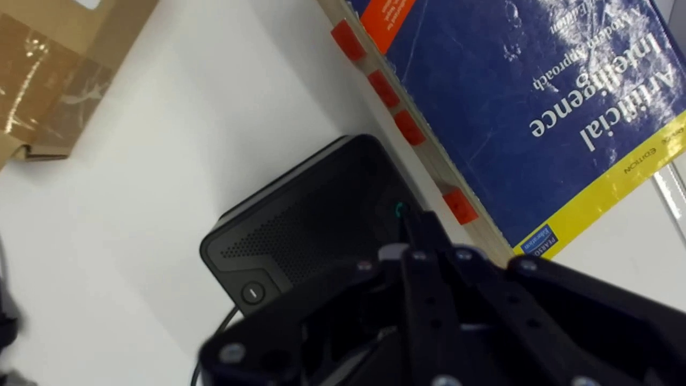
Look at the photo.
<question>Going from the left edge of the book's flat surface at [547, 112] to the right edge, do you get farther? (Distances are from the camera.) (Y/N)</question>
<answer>Y</answer>
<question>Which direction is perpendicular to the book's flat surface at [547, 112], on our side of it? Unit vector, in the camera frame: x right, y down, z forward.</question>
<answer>(0.14, 0.09, -0.99)</answer>
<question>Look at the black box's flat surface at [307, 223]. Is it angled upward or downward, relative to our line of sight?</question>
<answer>Downward</answer>
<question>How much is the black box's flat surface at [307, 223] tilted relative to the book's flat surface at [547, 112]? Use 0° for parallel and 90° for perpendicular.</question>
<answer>1°</answer>
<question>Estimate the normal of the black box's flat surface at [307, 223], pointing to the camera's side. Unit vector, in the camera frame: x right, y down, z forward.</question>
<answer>(0.14, 0.07, -0.99)</answer>
